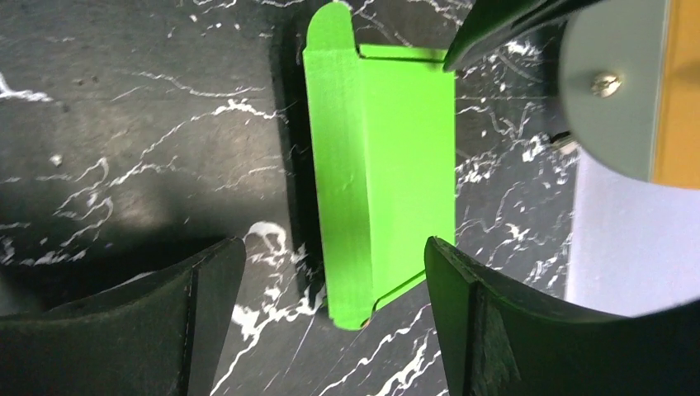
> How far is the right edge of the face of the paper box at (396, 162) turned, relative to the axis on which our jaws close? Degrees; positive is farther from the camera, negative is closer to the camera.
46
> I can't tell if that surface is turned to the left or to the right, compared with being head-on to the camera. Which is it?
To the right
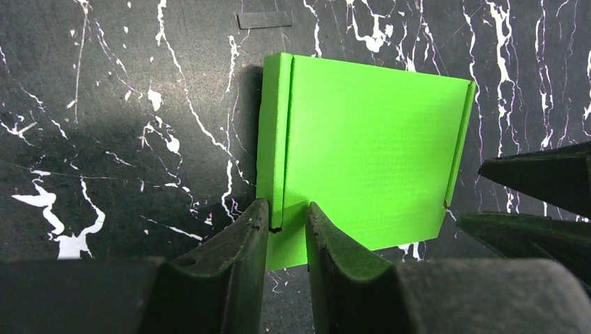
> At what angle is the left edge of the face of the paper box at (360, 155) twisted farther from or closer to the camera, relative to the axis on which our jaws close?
Closer to the camera by 24 deg
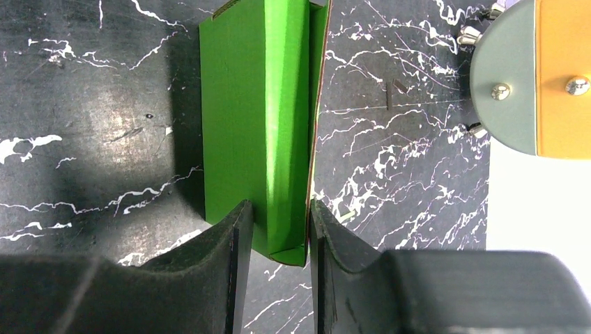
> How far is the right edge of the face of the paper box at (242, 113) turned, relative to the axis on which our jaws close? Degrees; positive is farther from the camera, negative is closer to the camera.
-52
